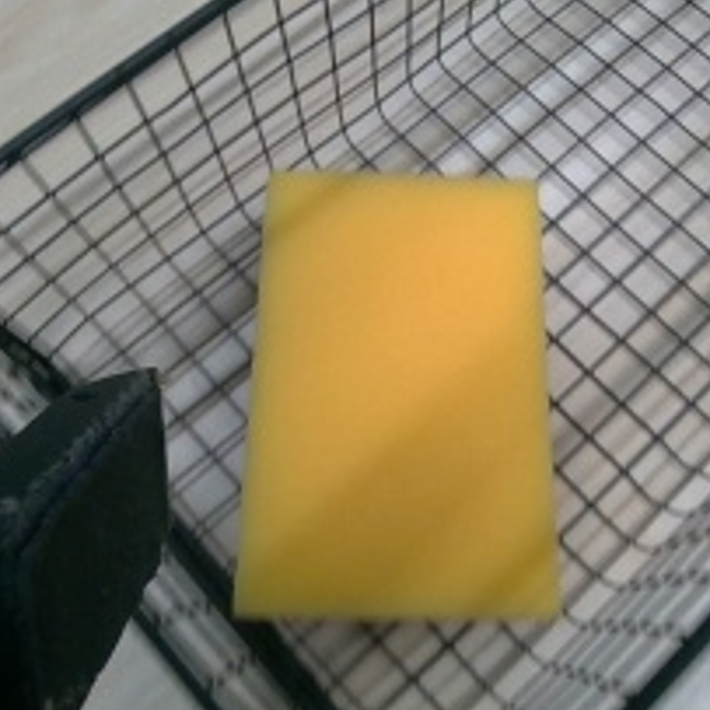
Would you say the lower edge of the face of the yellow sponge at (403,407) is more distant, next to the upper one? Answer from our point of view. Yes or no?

no

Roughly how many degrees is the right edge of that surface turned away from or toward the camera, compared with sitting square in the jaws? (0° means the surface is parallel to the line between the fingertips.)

0 degrees

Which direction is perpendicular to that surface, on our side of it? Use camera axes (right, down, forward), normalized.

(-0.05, -0.35, -0.94)

